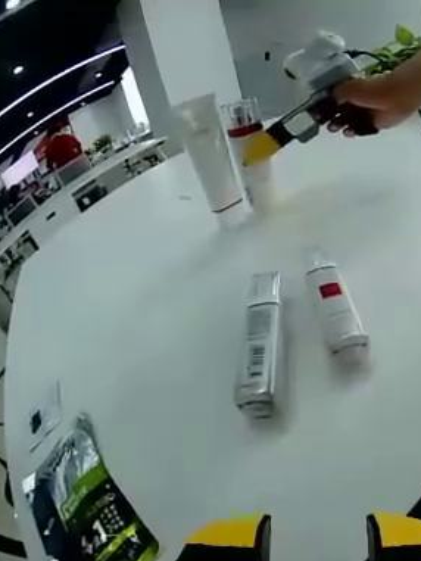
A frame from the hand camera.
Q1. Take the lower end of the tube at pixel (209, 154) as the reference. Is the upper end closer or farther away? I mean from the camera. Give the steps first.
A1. Ends: upper (185, 101); lower (233, 208)
Axis, lower to upper (right, down, forward): x=-0.45, y=-0.74, z=-0.49
Result: Closer.

